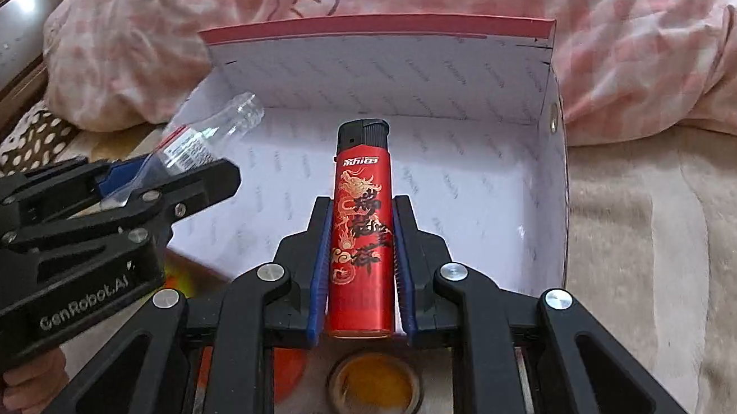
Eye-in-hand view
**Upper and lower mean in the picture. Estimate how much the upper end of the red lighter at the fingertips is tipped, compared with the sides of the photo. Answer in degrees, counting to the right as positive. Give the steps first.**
Ends: upper (362, 118); lower (363, 338)
Result: 0

